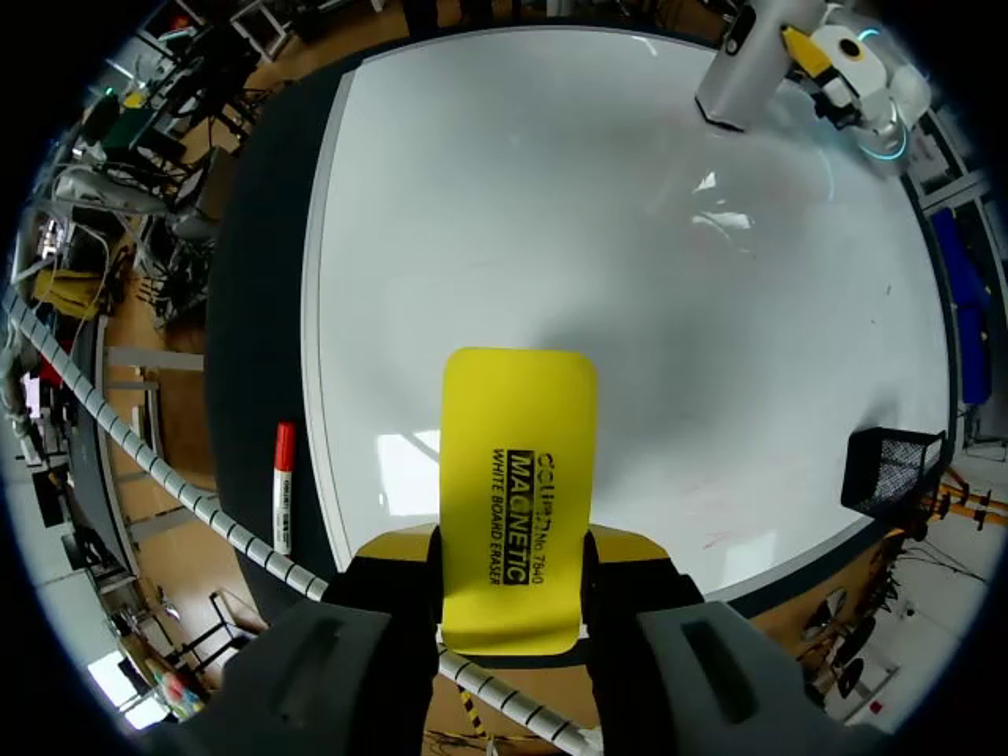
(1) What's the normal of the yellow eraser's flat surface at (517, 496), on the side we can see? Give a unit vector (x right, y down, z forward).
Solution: x=0.03, y=-0.20, z=-0.98
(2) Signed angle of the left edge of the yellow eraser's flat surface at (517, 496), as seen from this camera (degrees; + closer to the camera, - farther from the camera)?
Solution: 4
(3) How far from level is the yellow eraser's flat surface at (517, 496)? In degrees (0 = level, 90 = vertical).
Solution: 12°
